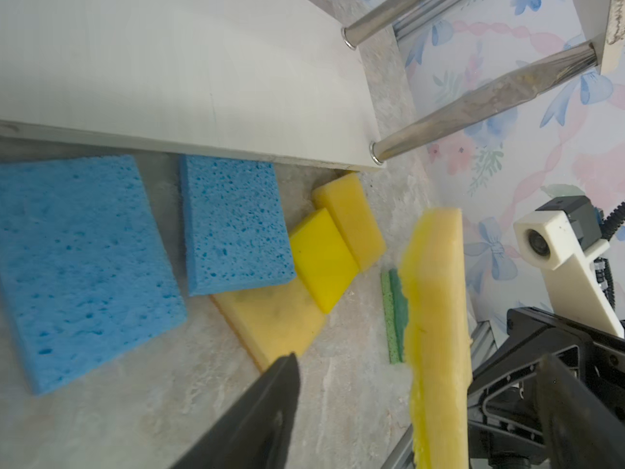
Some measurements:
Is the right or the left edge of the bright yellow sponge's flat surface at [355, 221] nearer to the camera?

left

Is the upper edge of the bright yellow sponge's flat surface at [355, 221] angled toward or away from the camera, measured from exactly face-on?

away

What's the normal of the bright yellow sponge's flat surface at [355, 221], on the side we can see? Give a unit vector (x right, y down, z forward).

(0.66, -0.22, -0.72)

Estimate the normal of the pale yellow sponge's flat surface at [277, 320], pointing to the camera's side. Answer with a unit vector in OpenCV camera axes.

(0.66, -0.23, -0.71)

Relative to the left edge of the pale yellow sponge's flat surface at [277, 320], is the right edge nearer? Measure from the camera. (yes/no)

no

